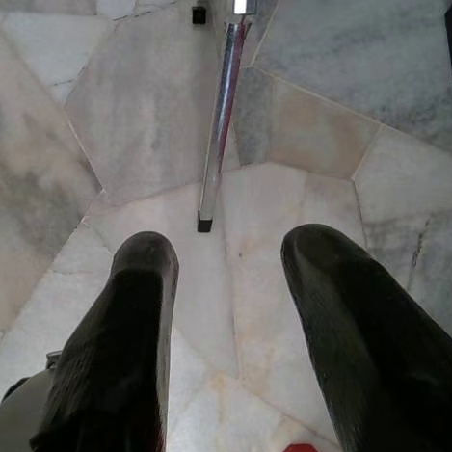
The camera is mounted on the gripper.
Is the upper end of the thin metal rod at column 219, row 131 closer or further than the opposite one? closer
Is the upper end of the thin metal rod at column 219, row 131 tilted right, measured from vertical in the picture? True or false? true
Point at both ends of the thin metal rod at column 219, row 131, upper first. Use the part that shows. column 237, row 16 and column 203, row 232
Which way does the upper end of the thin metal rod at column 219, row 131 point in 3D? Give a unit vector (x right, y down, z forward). [0.14, -0.60, -0.79]
